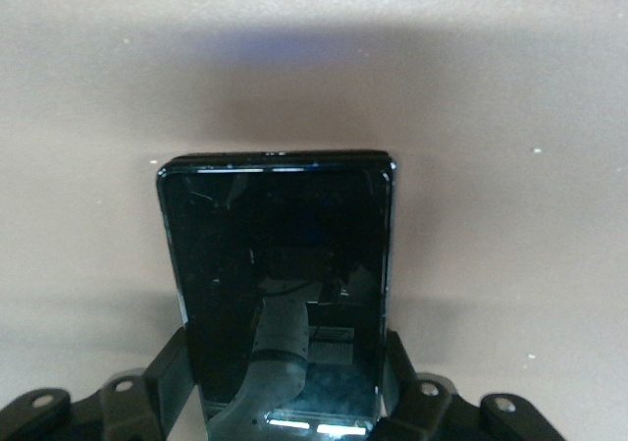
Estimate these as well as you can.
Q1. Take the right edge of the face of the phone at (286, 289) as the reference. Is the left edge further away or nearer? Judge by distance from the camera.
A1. Further away

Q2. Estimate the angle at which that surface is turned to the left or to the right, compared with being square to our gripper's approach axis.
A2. Left by 5°

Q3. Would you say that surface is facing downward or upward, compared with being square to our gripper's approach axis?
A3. Down

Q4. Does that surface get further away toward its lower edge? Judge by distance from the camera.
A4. Yes

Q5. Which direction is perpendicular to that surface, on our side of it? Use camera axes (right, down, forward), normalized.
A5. [-0.08, 0.39, -0.92]

